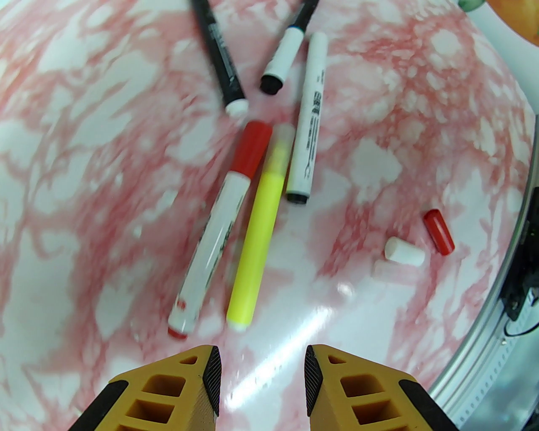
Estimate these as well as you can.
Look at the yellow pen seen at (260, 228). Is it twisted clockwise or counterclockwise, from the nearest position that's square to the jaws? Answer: clockwise
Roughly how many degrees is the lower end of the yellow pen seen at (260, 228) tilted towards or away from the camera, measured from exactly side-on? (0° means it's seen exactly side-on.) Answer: 6° towards
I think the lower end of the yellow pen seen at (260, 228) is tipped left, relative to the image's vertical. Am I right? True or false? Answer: true
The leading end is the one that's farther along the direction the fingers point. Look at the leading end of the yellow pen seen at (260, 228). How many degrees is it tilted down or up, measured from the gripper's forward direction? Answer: 56° up
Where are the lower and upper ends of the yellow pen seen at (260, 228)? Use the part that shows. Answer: (235, 330) and (285, 124)
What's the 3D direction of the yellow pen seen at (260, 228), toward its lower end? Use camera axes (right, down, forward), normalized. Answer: [-0.23, 0.96, -0.14]
